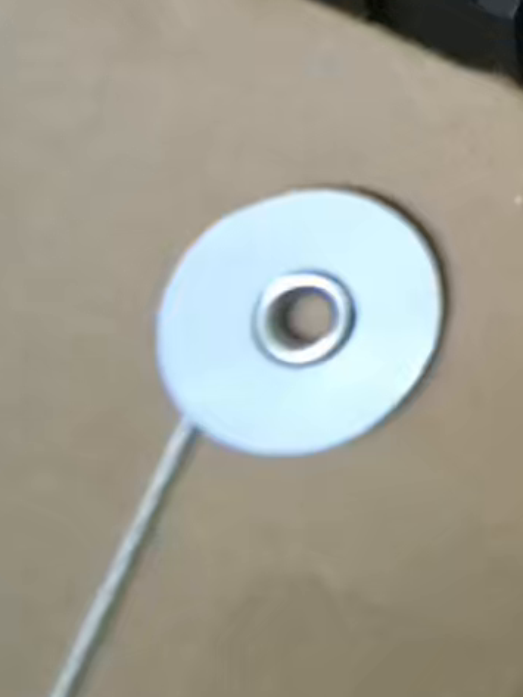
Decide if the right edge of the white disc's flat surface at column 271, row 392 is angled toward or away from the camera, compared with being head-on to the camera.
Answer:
Toward the camera.
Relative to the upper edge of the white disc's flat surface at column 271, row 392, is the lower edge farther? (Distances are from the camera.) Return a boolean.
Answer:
True
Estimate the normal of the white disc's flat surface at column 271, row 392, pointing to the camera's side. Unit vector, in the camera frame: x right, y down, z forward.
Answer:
x=-0.35, y=0.34, z=-0.87
